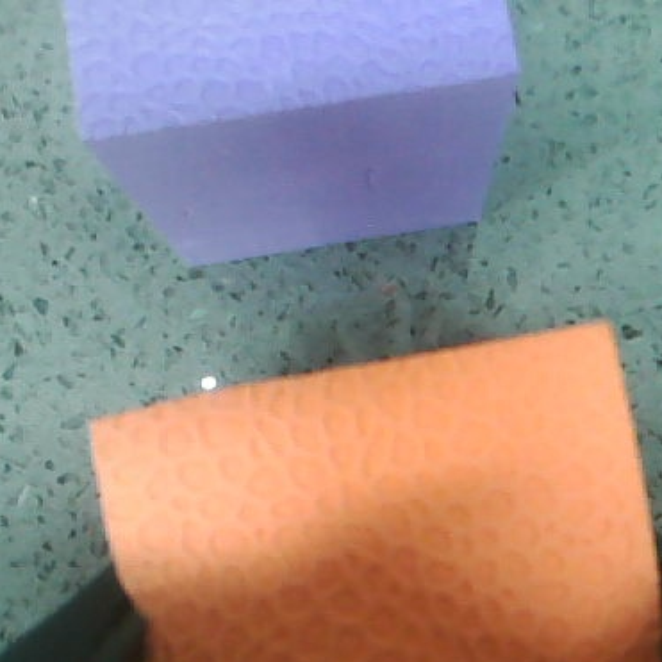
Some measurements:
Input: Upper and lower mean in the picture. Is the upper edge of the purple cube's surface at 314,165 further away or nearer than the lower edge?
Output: nearer
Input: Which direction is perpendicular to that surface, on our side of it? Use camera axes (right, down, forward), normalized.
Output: x=0.14, y=0.96, z=-0.23
